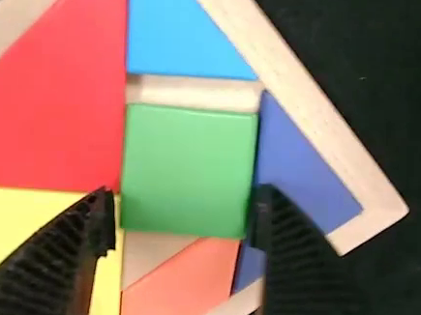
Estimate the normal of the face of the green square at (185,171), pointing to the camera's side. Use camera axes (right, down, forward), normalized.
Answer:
(0.13, 0.36, -0.93)
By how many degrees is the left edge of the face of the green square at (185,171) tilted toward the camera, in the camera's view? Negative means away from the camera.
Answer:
5
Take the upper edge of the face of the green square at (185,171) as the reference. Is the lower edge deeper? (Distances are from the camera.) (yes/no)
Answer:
yes
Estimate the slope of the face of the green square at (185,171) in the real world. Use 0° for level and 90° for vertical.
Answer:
3 degrees
